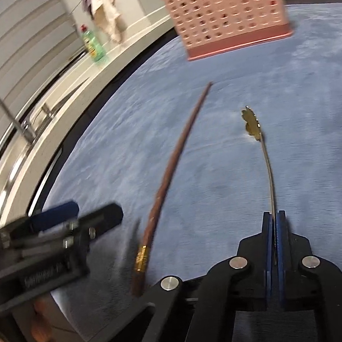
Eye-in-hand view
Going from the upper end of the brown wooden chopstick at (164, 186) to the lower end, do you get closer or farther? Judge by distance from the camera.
closer
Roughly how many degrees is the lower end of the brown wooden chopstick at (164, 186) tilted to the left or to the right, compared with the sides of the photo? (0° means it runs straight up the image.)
left by 19°
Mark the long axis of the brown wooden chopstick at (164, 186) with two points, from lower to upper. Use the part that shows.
(135, 296) and (210, 82)
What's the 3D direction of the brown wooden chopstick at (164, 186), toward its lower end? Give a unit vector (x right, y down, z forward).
(-0.33, 0.81, -0.48)
